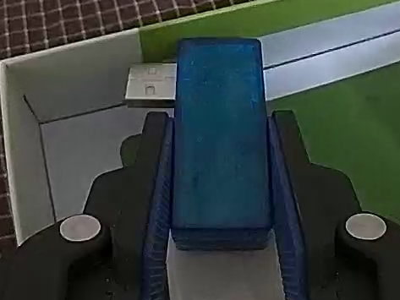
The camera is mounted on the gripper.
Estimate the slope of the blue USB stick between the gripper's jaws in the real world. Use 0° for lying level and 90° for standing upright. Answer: 3 deg
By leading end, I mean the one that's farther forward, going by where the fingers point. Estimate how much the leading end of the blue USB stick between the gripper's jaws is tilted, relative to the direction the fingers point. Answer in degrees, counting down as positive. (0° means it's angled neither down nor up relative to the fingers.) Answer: -33
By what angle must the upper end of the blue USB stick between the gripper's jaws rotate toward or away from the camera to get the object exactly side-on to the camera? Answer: turn it 26 deg toward the camera
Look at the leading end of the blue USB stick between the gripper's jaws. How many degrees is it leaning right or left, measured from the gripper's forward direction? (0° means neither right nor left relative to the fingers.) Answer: 1 deg left
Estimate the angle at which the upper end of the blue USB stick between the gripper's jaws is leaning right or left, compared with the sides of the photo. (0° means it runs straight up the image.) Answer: 1 deg left
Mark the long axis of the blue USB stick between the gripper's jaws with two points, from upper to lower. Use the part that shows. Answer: [217, 39] and [222, 249]
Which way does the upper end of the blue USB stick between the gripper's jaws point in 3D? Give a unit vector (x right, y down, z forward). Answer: (0.00, -0.91, 0.41)
